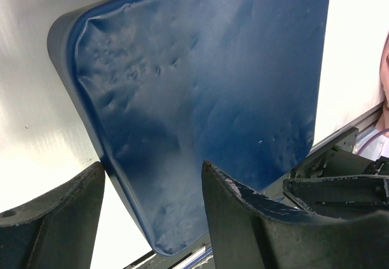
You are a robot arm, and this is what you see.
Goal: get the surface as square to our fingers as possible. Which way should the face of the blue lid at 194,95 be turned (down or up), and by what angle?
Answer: turn it 27° down
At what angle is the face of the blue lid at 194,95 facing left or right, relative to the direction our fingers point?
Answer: 31° right
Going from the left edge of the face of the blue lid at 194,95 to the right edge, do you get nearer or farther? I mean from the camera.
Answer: farther
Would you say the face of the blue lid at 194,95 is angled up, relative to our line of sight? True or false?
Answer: false
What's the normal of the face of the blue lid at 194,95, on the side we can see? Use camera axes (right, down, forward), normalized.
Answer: (0.60, 0.34, -0.72)
